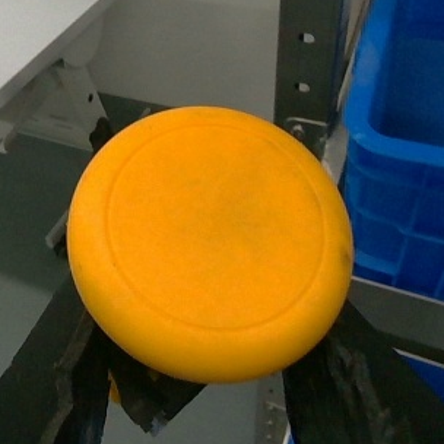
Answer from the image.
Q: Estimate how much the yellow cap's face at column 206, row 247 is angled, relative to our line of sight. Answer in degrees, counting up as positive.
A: 22
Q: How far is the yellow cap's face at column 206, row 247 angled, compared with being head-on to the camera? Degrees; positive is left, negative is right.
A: -10
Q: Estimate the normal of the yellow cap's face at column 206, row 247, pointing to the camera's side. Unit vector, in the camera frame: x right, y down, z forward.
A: [0.19, -0.40, -0.90]
